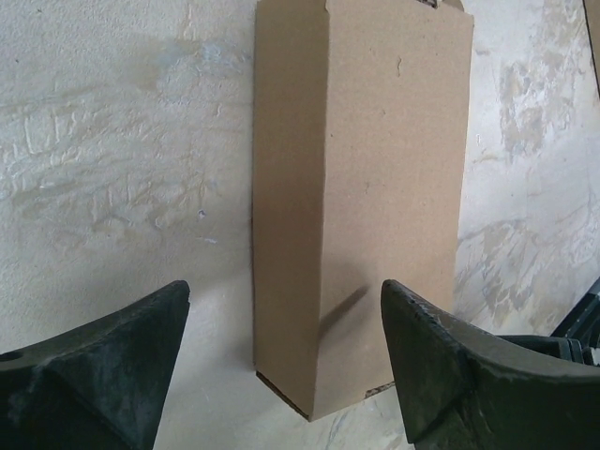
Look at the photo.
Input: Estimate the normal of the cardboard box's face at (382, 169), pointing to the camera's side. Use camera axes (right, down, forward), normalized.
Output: [0.55, 0.12, -0.83]
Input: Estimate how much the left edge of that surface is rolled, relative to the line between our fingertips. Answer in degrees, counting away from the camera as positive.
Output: -33
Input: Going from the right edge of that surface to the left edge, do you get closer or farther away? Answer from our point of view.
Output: closer
